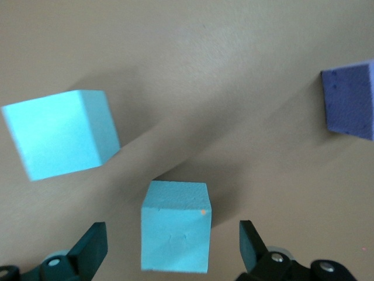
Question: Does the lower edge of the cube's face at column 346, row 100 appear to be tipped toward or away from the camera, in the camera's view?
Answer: Away.

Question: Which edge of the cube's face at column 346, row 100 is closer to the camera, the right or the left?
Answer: Right.

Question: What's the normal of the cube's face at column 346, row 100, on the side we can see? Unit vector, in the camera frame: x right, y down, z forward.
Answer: [-0.97, 0.24, 0.00]

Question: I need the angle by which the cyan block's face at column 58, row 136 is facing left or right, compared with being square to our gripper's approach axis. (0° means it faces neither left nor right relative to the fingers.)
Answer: Right by 1 degree.

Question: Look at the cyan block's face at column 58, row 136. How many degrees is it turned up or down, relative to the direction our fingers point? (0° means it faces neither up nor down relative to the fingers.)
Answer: Down by 4 degrees.

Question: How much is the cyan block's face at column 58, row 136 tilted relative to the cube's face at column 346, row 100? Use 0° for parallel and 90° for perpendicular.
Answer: 89 degrees.

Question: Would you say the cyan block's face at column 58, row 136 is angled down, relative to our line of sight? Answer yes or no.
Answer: Yes.

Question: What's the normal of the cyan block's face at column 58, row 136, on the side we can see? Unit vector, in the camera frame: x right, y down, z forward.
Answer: [0.02, 0.19, -0.98]

